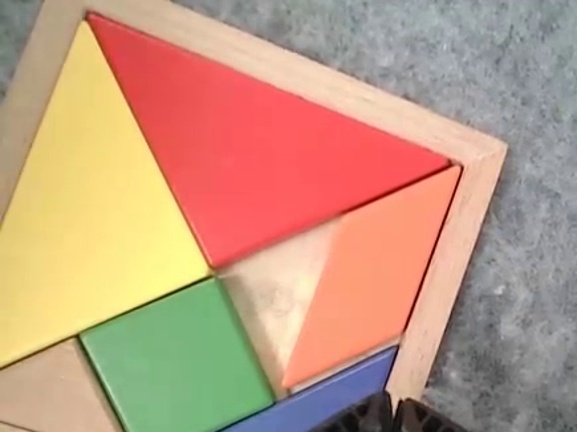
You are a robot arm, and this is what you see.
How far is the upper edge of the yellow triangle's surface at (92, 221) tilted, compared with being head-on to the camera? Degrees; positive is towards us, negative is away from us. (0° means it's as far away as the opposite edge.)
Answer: -9
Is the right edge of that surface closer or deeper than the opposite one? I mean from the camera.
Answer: Closer
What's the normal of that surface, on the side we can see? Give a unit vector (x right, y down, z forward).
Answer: [-0.09, -0.17, -0.98]
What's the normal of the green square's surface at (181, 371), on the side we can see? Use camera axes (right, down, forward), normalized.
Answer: [-0.09, -0.15, -0.98]
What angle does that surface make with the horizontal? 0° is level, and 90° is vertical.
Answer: 4°
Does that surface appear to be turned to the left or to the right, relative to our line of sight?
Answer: Left
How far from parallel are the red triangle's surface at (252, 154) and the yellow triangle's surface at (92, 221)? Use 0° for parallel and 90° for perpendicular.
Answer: 1°
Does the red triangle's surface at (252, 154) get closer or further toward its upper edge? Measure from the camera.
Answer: Further
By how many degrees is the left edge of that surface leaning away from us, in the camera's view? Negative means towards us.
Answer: 7
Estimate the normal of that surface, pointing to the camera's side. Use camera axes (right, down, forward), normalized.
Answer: [-0.07, -0.17, -0.98]
